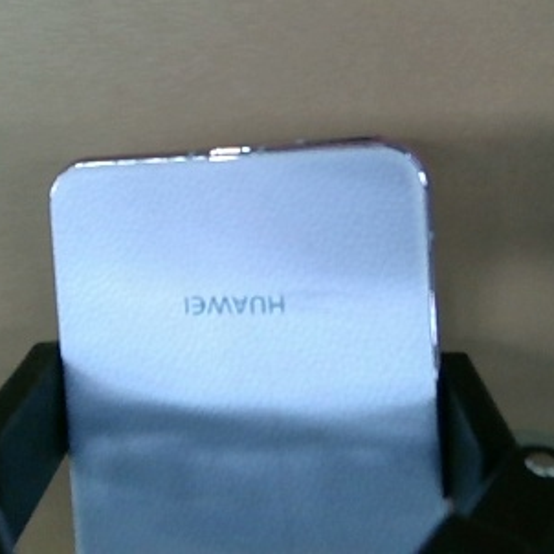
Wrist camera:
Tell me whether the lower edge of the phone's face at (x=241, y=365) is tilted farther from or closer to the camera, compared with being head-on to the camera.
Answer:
farther
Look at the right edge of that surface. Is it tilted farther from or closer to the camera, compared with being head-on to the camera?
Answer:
closer
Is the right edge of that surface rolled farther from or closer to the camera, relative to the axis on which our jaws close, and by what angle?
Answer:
closer by 5 deg
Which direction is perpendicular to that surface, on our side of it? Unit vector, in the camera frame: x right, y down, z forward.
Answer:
(-0.12, 0.23, -0.96)
